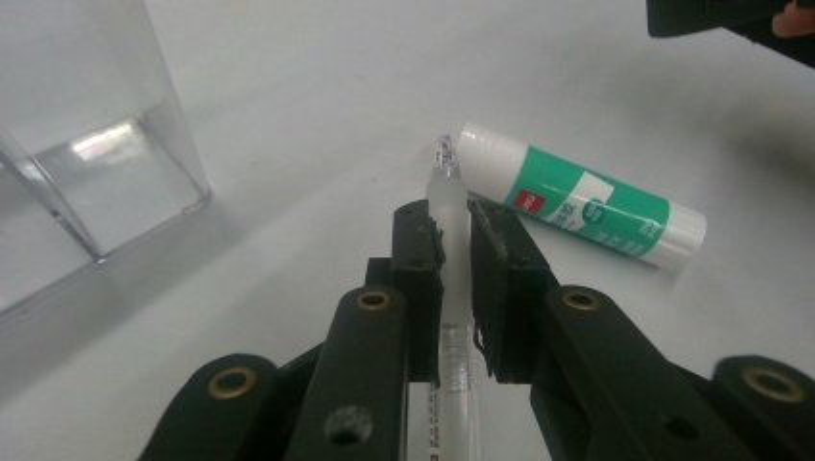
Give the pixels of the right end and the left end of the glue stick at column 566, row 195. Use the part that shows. column 695, row 253 and column 455, row 146
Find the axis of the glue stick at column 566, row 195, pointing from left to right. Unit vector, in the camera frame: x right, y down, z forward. (0.91, 0.41, -0.05)
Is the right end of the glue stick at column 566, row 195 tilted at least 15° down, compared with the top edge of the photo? Yes.
